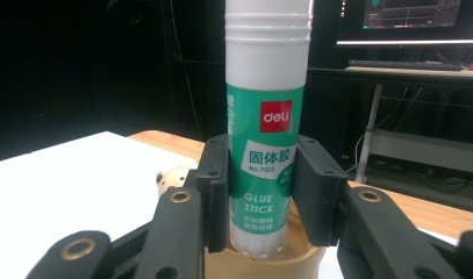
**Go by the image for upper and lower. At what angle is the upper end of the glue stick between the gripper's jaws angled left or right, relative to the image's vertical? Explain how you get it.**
Ends: upper (x=267, y=0); lower (x=257, y=258)
Result: 2° right

